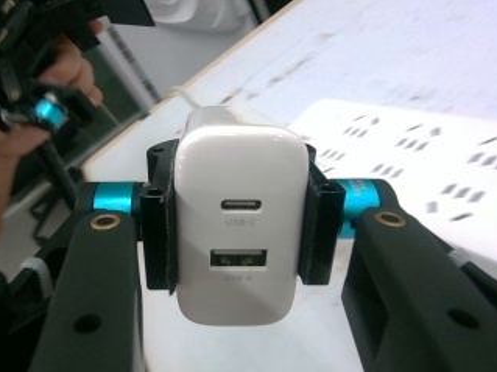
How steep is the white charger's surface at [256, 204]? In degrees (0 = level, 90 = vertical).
74°.
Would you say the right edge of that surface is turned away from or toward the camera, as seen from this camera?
Away.
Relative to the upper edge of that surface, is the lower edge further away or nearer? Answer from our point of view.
Further away.
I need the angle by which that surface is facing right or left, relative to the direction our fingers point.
0°.
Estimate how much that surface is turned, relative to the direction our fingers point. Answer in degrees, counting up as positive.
-2
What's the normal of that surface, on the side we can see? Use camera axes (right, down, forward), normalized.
[0.14, 0.34, -0.93]
